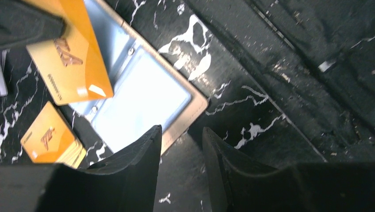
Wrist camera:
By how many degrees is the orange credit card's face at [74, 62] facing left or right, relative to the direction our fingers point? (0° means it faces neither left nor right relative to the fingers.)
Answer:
Right by 7°
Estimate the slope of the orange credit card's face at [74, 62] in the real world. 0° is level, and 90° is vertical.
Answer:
34°
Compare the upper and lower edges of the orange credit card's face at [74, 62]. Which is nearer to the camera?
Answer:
The upper edge
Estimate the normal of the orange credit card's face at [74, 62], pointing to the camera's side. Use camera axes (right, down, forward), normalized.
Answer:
[0.13, 0.50, -0.85]
